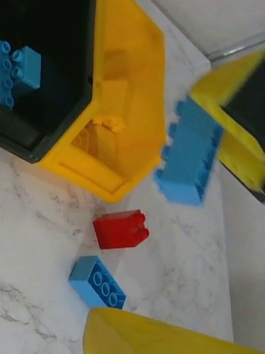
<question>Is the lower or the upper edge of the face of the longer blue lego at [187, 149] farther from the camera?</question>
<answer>Upper</answer>
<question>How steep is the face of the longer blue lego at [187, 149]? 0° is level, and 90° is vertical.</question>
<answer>61 degrees</answer>
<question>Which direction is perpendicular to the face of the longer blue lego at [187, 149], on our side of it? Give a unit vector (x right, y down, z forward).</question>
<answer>[0.01, -0.37, -0.93]</answer>
